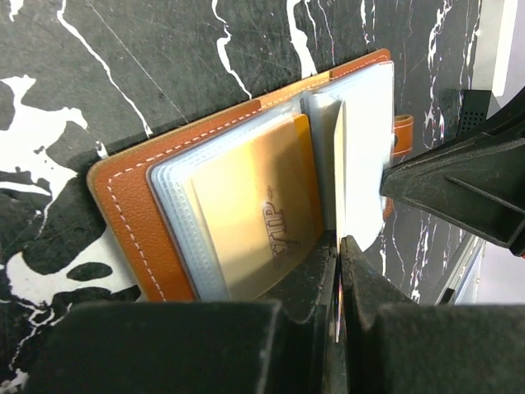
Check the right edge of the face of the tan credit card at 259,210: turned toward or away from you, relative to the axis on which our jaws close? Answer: away
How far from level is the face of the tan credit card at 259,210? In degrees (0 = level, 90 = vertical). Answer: 1°
